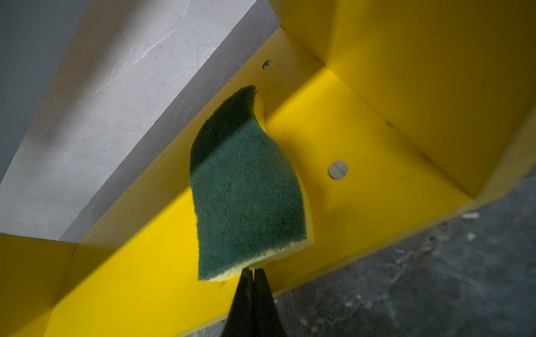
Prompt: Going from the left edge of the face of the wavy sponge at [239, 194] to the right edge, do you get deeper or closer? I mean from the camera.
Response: closer

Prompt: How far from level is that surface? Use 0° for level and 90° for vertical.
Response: 3°

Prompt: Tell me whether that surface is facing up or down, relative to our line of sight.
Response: up

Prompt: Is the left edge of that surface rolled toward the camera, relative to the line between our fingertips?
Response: no

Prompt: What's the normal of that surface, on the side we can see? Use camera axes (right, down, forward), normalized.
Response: x=-0.54, y=-0.35, z=-0.77

